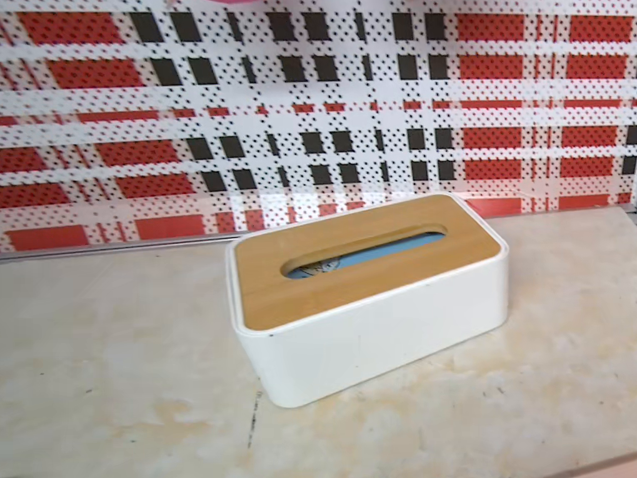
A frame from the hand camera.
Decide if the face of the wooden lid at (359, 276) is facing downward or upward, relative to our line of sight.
up

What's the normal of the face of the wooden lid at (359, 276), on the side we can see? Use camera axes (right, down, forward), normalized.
x=-0.22, y=-0.86, z=-0.46

